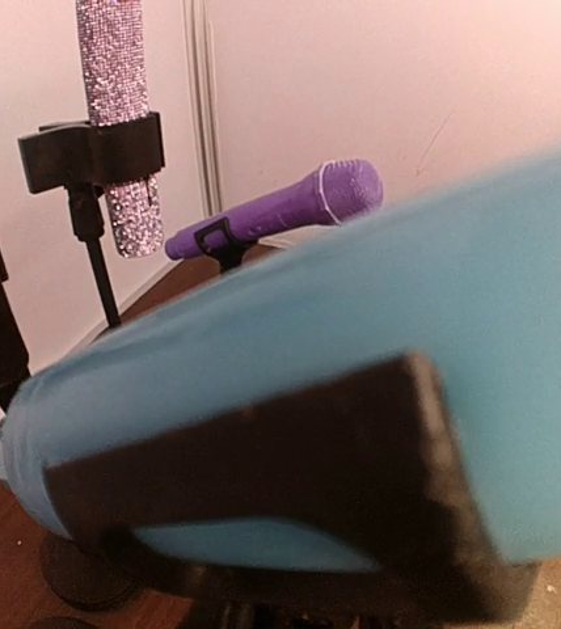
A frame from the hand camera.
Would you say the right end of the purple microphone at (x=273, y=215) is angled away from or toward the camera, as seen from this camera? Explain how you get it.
Ends: right (x=380, y=177); left (x=168, y=258)
Axis, left to right (right, down, forward): x=0.72, y=-0.13, z=-0.69
Result: Toward the camera
